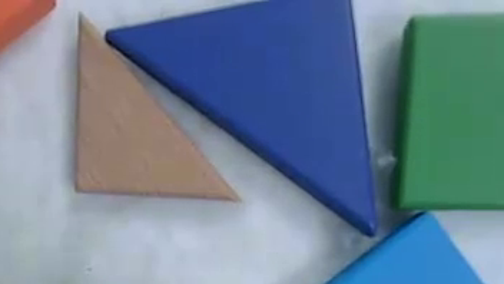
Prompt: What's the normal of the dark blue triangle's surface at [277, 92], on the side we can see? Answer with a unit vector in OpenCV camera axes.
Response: (-0.01, -0.07, -1.00)

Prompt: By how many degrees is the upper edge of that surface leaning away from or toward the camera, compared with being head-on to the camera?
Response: away from the camera by 8 degrees

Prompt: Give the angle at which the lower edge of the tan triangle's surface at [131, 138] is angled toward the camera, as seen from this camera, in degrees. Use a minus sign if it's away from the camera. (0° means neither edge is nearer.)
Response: 5

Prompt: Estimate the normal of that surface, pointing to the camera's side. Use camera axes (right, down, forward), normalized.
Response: (0.01, -0.08, -1.00)

